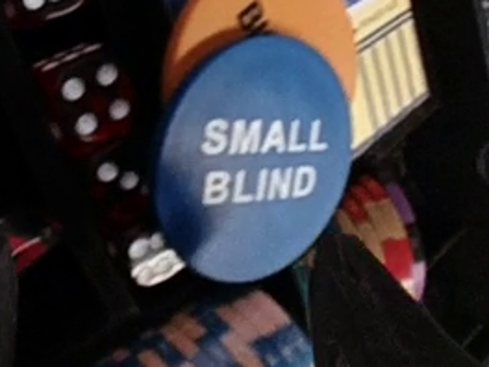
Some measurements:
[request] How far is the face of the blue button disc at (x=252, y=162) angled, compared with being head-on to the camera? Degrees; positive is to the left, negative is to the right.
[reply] -41
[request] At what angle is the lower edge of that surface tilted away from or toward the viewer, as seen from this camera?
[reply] 15 degrees away.
